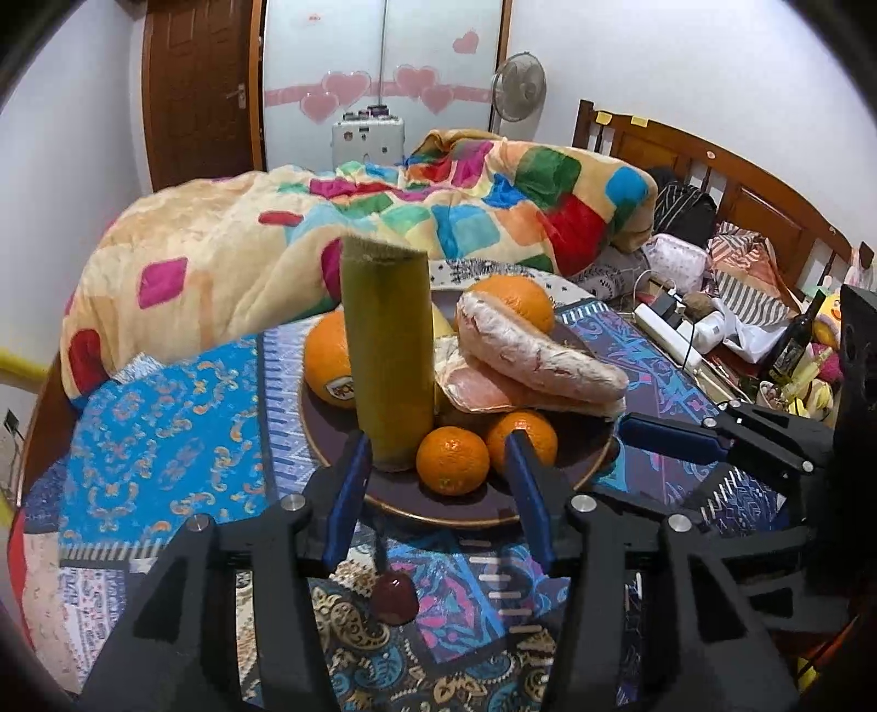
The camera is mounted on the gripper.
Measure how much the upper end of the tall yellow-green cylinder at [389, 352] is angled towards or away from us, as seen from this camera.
towards us by 31°

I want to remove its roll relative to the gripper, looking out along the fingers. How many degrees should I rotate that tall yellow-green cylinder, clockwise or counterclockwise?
turn it clockwise by 1°

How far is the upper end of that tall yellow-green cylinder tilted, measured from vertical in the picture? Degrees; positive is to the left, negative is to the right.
4

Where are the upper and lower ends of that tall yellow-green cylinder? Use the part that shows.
[383, 233] and [400, 470]

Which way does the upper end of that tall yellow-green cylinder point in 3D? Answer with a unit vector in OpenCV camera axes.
[0.00, -0.88, -0.47]

